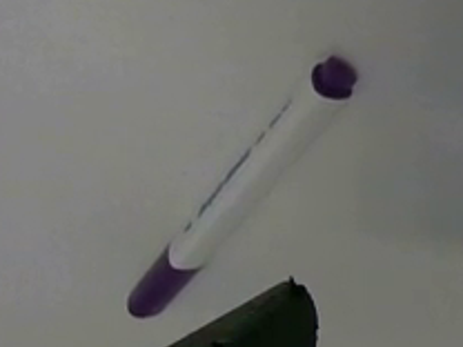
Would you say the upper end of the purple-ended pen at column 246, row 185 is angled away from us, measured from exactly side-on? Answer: no
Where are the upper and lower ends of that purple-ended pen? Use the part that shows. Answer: column 348, row 63 and column 135, row 316
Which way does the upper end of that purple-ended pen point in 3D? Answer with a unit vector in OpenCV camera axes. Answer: [0.48, -0.63, -0.61]
